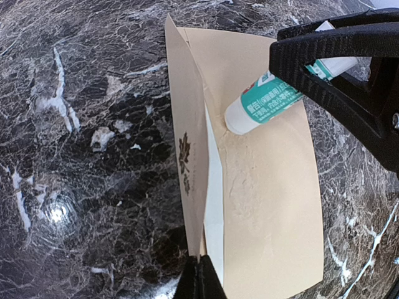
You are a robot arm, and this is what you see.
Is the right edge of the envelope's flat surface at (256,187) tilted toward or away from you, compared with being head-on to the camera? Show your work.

Normal (right, down, forward): x=0.27, y=-0.18, z=-0.95
Result: Away

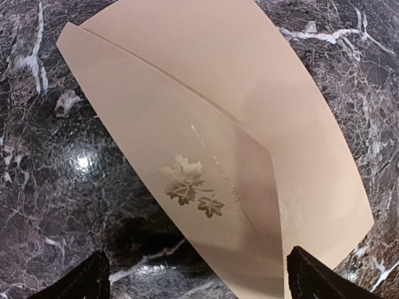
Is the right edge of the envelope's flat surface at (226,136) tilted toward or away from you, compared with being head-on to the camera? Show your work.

Normal (right, down, forward): x=0.11, y=0.00, z=-0.99
Result: Away

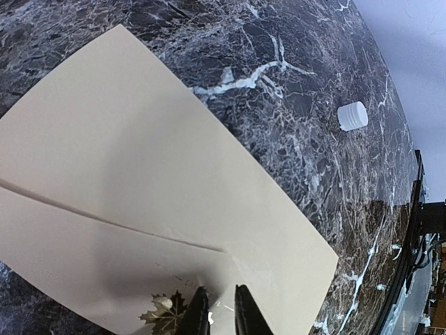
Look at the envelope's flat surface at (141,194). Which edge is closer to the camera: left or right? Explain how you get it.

Normal (right, down, forward): x=0.57, y=-0.15, z=-0.81
Result: Left

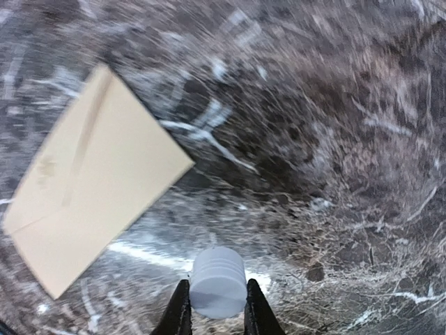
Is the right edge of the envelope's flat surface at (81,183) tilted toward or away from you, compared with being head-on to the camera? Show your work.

Normal (right, down, forward): x=-0.09, y=0.07, z=-0.99
Result: Toward

